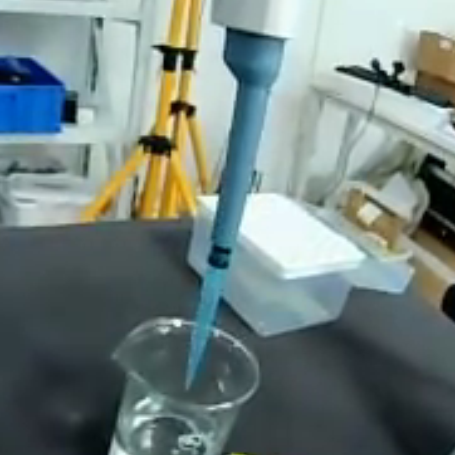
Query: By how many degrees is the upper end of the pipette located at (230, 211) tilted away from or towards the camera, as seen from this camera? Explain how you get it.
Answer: Ends: upper (261, 34); lower (186, 385)
Axis, lower to upper (right, down, forward): [0.21, -0.89, -0.41]
Result: 25° towards
